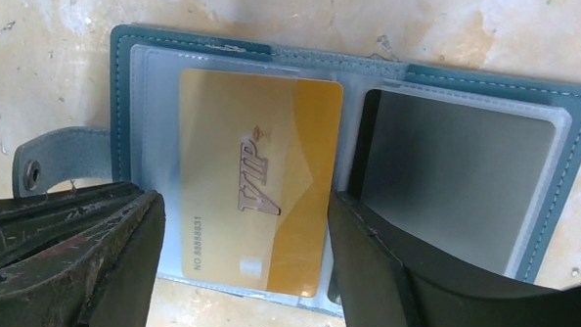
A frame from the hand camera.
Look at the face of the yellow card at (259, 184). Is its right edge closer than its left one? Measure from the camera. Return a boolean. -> True
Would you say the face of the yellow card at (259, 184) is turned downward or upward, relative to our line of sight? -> Downward.
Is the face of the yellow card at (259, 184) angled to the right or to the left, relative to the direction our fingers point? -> To the left.
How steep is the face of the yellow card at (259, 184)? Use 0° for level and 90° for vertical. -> 2°.
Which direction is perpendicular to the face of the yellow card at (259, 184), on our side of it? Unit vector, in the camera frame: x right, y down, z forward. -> x=-0.13, y=0.33, z=-0.93
